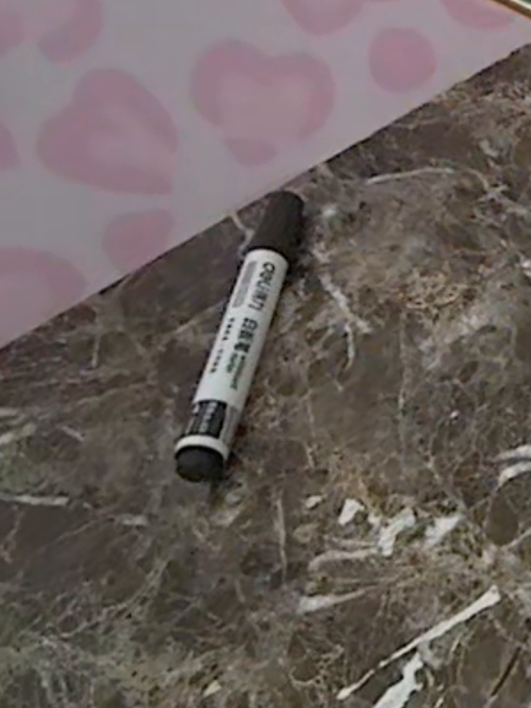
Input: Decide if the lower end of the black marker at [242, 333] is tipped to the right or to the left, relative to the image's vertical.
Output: to the left
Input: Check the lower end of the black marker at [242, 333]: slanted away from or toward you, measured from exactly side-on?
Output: toward me
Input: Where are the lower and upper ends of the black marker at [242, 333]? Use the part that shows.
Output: [192, 479] and [290, 192]
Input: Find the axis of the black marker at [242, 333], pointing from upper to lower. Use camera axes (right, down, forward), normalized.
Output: x=-0.20, y=0.72, z=-0.66
